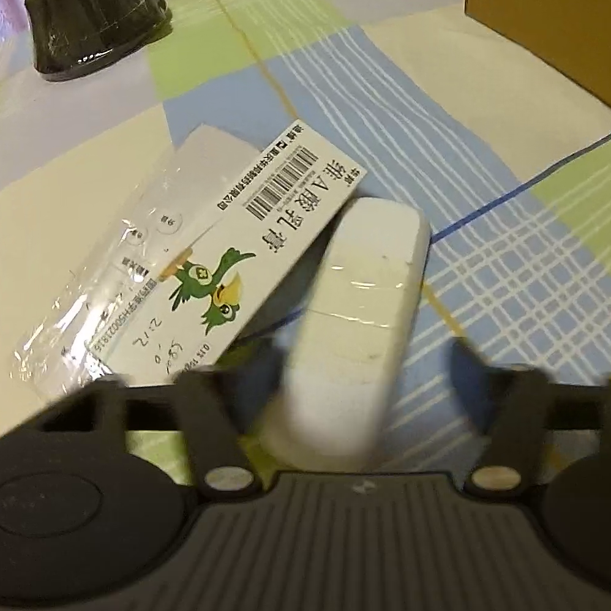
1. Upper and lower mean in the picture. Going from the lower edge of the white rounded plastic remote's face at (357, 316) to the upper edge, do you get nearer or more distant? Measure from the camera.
More distant.
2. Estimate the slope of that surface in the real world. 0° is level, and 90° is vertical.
1 deg.
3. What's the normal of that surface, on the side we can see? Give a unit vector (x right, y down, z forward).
[-0.13, -0.44, -0.89]
